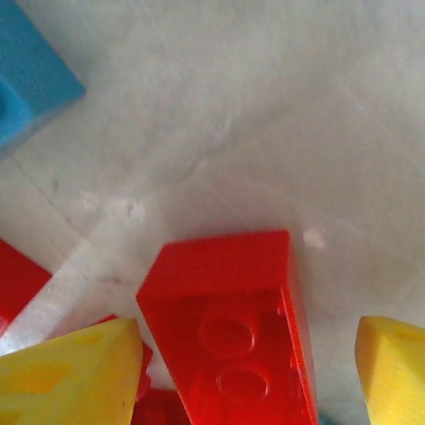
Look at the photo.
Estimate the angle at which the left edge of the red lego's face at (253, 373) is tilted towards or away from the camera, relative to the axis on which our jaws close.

Away by 6 degrees

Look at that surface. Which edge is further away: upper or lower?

Lower

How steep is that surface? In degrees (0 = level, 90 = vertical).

4 degrees

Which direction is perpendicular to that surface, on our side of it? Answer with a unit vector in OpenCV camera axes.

(-0.17, 0.45, -0.88)

